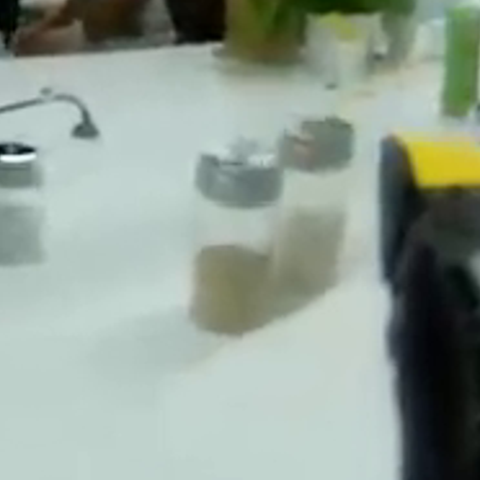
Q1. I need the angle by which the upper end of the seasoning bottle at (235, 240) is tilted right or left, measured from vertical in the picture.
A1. right by 4°

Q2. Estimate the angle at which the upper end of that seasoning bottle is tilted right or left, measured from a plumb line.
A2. left by 2°

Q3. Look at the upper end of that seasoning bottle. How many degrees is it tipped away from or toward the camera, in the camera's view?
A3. toward by 31°

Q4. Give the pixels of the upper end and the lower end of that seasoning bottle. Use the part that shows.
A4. (240, 145) and (227, 334)

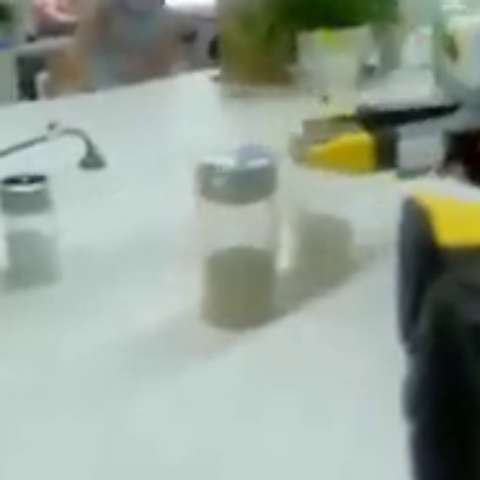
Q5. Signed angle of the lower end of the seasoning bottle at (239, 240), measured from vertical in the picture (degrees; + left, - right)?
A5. -3

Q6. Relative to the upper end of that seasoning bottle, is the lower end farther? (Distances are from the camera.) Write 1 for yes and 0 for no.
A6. 1

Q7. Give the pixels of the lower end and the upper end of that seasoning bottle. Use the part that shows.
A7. (243, 329) and (233, 151)

